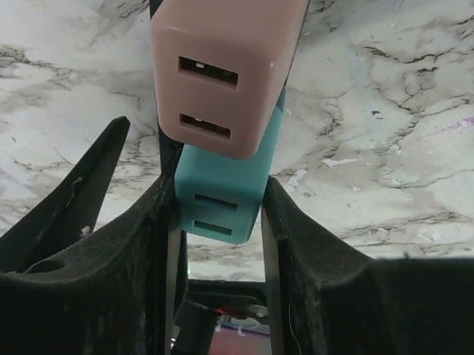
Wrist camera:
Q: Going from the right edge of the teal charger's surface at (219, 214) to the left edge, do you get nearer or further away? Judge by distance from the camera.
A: Further away
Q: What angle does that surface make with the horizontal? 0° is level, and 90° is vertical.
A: 14 degrees
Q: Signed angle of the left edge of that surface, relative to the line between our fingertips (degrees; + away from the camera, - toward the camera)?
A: 11
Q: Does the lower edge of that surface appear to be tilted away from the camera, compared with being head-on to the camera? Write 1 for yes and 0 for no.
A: 1
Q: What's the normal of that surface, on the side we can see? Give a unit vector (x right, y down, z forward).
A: (-0.18, 0.69, -0.70)
